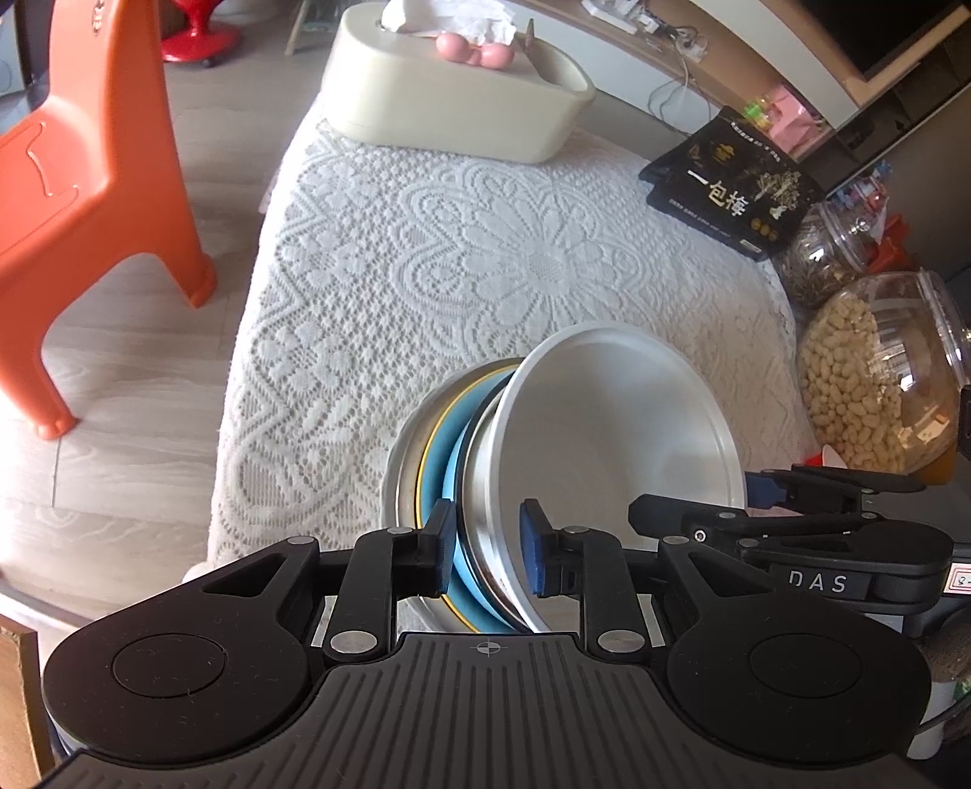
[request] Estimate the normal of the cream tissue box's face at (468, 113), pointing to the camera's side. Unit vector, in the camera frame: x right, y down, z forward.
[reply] (0.18, 0.96, -0.23)
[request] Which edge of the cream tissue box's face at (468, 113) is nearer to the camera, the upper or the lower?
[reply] upper
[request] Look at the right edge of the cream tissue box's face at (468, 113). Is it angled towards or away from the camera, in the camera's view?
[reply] away
